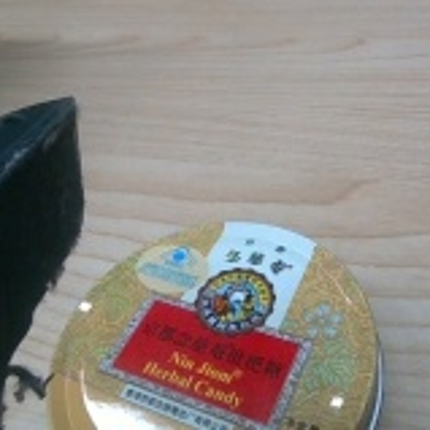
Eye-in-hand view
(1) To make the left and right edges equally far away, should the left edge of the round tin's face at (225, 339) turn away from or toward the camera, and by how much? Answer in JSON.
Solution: {"turn": "toward", "degrees": 12}
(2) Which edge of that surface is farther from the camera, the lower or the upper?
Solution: the upper edge
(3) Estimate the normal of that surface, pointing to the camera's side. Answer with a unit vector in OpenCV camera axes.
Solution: [-0.18, -0.70, -0.69]
